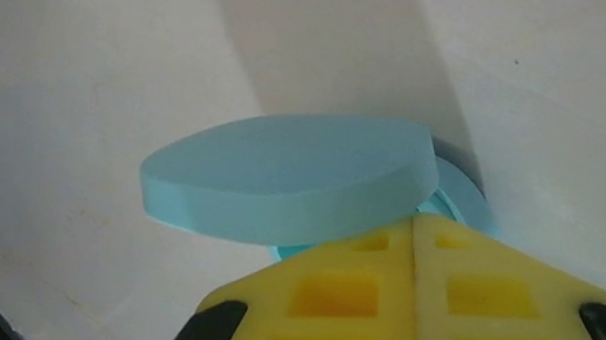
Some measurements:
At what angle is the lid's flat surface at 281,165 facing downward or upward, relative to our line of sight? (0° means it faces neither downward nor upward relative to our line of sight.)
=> 70° upward
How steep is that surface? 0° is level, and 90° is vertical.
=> 87°
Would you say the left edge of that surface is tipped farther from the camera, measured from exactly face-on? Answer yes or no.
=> Yes
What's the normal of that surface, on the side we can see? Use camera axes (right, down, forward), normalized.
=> [-0.14, -0.92, -0.36]
